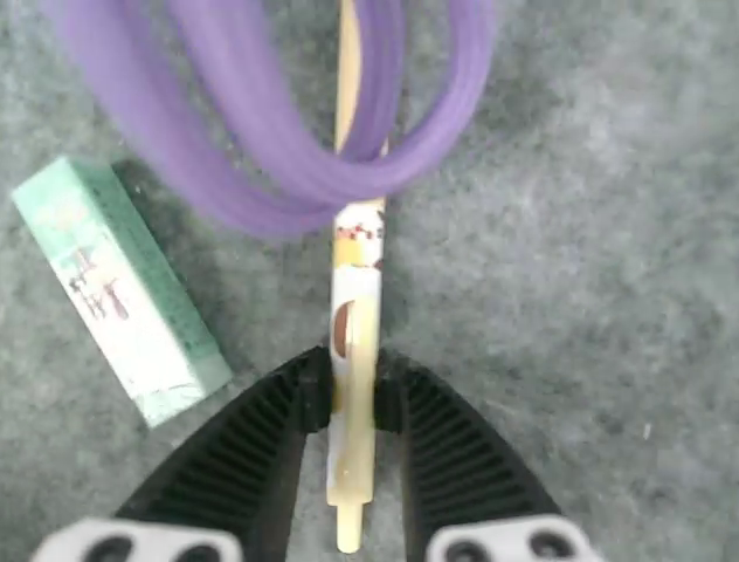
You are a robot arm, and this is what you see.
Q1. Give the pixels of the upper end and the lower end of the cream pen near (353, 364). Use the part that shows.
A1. (359, 197) and (347, 552)

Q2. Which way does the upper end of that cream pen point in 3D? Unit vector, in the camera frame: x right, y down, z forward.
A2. (0.03, -1.00, -0.07)

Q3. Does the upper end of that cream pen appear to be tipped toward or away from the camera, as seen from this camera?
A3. toward

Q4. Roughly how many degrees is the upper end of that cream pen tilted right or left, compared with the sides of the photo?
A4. right by 2°

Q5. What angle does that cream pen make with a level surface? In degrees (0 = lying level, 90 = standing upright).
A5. 2°

